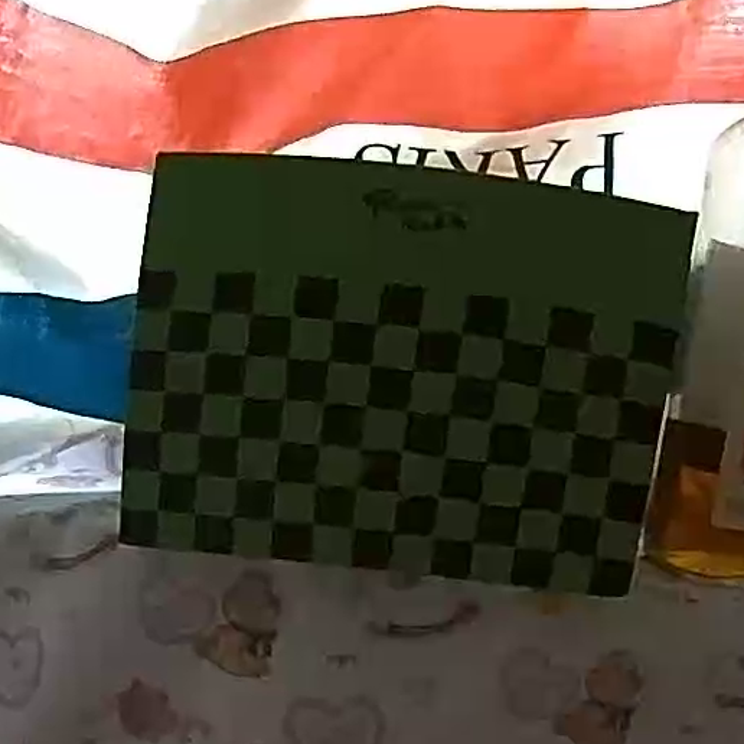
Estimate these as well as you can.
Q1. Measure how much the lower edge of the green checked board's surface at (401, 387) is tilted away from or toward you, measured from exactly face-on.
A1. away from me by 4 degrees

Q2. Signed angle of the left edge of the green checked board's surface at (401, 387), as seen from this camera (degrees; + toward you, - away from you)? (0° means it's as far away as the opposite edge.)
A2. -2

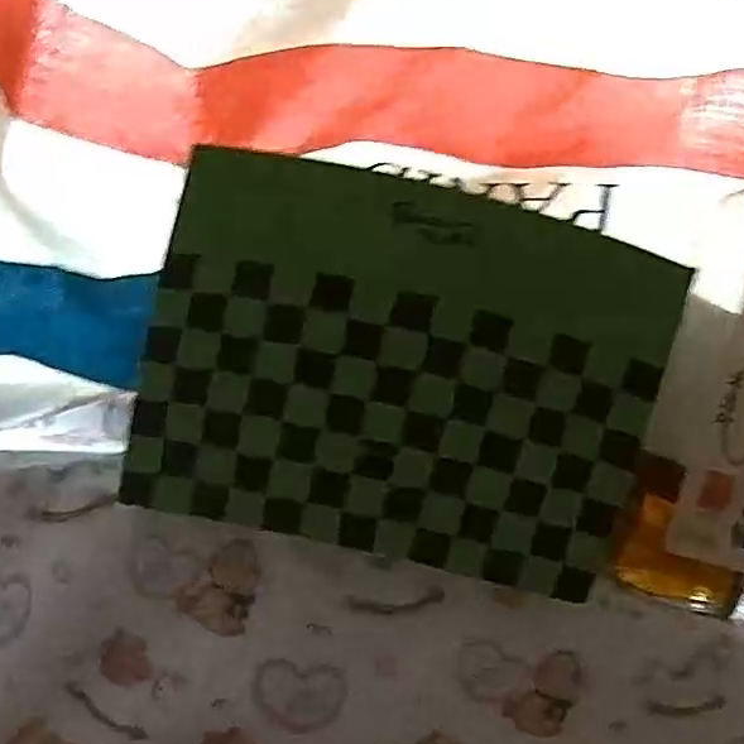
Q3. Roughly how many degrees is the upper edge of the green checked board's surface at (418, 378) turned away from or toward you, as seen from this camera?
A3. toward me by 3 degrees

